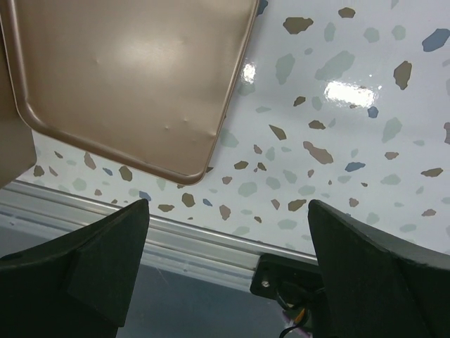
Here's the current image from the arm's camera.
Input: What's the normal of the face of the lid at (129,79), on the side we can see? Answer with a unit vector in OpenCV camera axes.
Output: [-0.19, 0.53, -0.82]
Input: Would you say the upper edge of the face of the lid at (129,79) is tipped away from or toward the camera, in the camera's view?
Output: toward the camera
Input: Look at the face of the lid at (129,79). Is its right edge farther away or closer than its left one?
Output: closer
